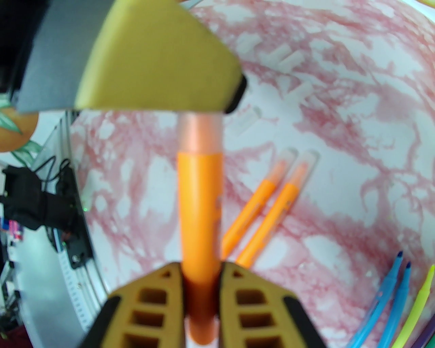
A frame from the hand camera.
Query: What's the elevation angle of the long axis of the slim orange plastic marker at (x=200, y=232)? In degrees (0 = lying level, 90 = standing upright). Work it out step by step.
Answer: Ends: upper (x=198, y=113); lower (x=203, y=344)
Axis, lower to upper (right, down, forward): x=-0.01, y=-1.00, z=-0.09
Up: x=-0.40, y=-0.29, z=-0.87
Result: 22 deg.
